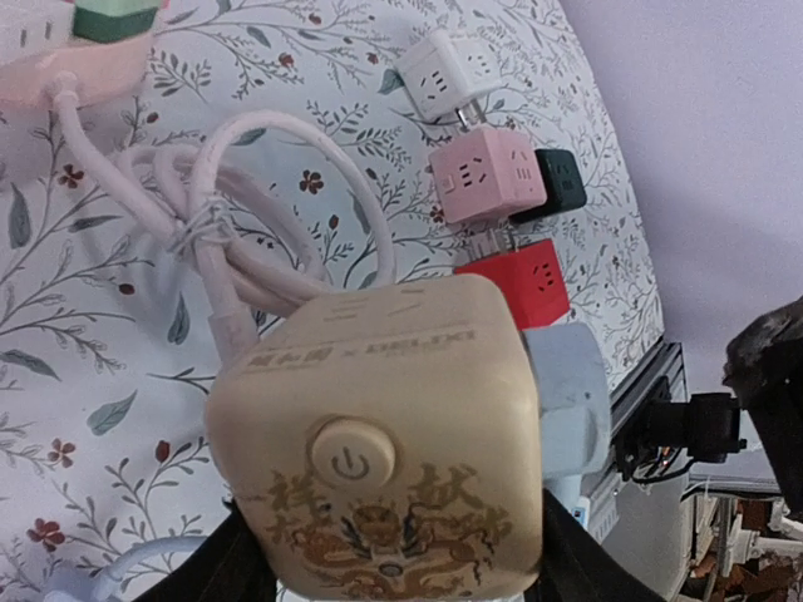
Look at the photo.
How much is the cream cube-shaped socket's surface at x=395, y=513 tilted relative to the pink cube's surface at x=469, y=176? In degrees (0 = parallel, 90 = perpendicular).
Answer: 44°
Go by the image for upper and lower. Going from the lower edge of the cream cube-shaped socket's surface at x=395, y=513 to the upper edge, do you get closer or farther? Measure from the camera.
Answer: closer
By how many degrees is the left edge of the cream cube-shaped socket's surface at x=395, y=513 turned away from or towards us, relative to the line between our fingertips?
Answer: 4° away from us
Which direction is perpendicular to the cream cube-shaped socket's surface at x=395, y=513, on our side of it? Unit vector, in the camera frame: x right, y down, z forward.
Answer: [-0.06, 0.22, -0.97]
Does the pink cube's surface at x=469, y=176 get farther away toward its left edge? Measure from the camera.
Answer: yes
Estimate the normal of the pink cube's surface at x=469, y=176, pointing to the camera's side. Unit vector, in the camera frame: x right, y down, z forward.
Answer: [-0.73, 0.22, -0.64]
